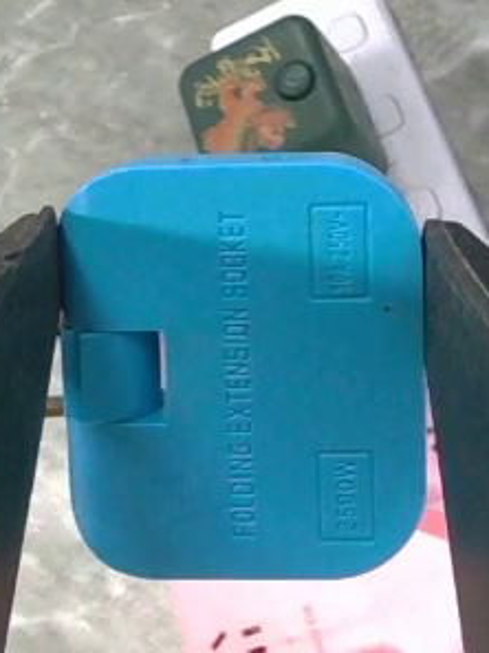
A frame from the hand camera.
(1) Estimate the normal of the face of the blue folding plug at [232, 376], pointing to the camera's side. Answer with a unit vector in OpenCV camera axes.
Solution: (-0.13, 0.27, -0.95)
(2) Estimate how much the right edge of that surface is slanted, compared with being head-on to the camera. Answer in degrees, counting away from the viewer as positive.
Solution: -8
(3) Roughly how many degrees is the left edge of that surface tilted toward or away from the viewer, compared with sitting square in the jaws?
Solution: away from the viewer by 5 degrees
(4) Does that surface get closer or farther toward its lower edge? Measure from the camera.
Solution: farther
